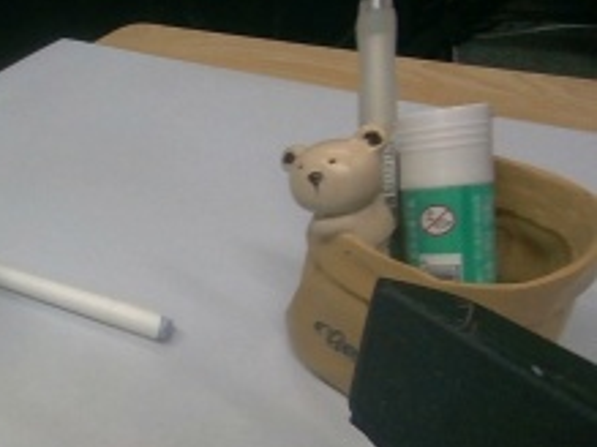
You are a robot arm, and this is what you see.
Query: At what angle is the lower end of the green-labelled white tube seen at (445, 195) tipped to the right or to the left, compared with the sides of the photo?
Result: 3 deg right
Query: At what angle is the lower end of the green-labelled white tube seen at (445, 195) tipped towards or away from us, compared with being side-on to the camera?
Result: 1 deg away
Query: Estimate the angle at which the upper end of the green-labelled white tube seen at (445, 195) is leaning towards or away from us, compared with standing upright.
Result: 33 deg away
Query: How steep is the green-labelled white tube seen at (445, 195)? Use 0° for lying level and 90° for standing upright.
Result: 54 deg
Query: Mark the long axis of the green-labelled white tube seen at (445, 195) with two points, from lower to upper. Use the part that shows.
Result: (449, 283) and (440, 105)
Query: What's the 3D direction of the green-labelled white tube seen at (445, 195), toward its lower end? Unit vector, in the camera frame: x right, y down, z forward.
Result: x=0.08, y=1.00, z=0.04
